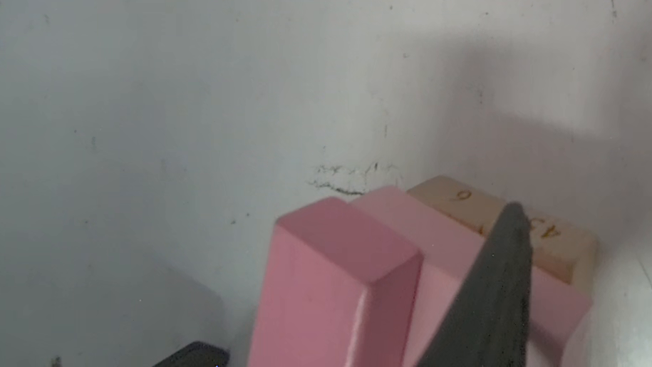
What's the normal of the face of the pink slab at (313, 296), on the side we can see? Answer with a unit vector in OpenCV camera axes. (-0.77, 0.21, -0.60)
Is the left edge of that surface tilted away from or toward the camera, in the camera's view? Away
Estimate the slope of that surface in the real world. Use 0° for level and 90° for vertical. 2°
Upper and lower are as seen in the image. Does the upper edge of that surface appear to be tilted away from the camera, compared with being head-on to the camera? No
